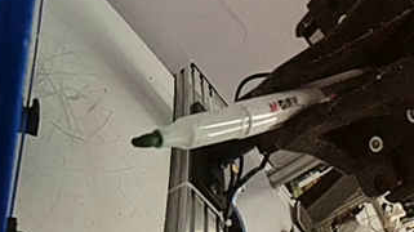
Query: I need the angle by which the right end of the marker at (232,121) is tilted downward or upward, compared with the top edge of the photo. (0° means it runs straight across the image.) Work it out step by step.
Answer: Ends: right (330,91); left (133,147)
Result: up by 16°
